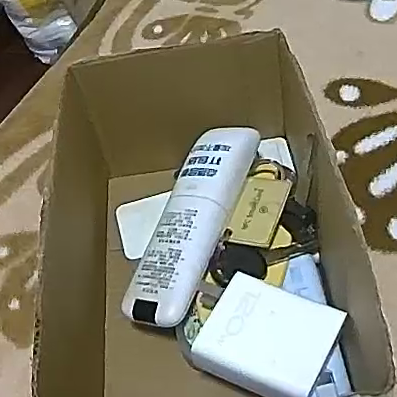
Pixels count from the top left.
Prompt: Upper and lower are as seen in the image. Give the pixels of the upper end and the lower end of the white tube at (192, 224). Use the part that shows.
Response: (235, 120) and (148, 326)

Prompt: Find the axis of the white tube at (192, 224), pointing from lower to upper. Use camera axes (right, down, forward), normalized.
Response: x=0.34, y=-0.82, z=0.46

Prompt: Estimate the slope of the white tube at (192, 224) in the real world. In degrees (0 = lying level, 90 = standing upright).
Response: 7 degrees

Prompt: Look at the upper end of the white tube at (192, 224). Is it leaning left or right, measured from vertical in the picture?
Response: right

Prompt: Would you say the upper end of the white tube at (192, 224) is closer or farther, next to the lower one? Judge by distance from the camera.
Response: farther

